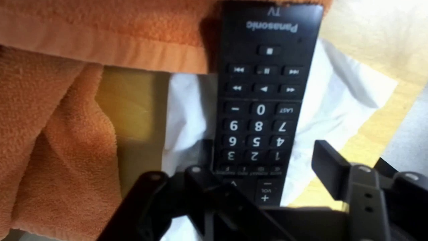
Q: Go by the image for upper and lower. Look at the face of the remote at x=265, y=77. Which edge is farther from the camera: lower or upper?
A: The lower edge.
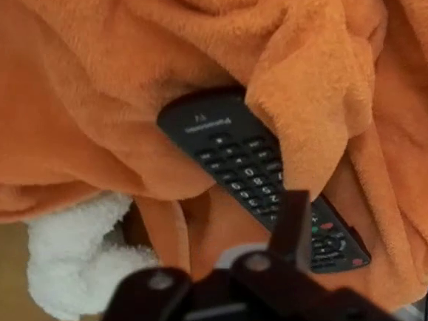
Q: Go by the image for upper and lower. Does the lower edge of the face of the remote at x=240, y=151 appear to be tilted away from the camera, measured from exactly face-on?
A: Yes.
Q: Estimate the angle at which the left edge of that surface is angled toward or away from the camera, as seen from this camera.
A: 7 degrees away from the camera.
